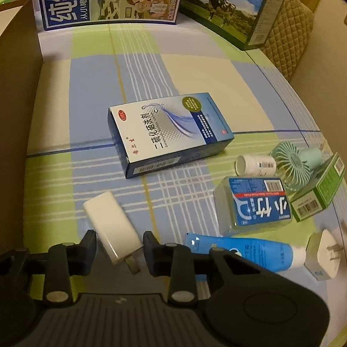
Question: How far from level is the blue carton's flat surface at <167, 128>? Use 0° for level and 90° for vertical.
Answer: 4 degrees

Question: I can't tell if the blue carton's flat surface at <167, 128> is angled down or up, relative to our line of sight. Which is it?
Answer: Up

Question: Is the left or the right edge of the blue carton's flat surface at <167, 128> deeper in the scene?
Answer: The right edge

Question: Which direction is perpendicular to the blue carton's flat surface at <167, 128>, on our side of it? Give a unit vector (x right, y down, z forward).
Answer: [0.29, -0.37, -0.88]

